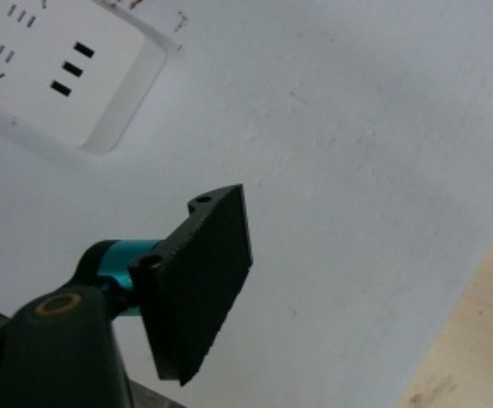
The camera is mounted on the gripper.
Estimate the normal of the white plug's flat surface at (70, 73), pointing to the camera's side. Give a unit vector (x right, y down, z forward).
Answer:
[-0.23, 0.03, -0.97]
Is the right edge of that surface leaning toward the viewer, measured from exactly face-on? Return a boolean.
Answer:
true
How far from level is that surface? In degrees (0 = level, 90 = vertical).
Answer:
1°
